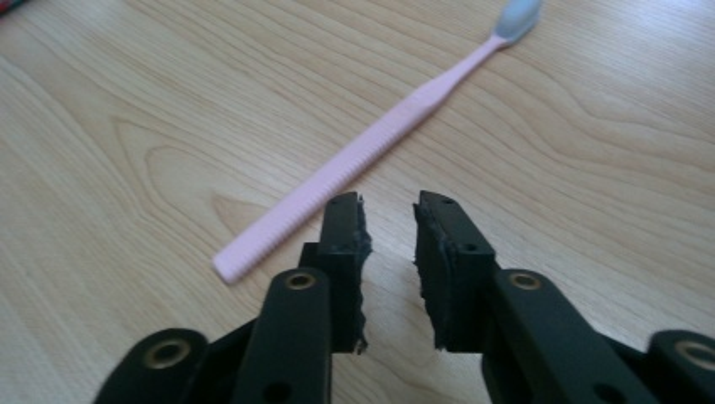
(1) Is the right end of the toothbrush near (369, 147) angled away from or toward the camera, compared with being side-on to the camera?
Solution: Away from the camera
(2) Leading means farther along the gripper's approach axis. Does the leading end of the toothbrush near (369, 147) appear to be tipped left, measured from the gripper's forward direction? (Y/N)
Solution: N
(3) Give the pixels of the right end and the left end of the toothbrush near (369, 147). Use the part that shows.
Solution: (542, 3) and (219, 274)
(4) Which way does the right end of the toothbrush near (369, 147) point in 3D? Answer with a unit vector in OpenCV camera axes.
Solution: [0.72, -0.64, 0.28]
